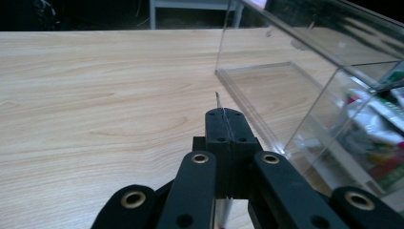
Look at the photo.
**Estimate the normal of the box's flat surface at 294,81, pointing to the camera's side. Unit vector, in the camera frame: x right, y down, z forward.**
(-0.92, 0.17, -0.34)

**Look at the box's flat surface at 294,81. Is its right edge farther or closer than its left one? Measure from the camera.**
closer

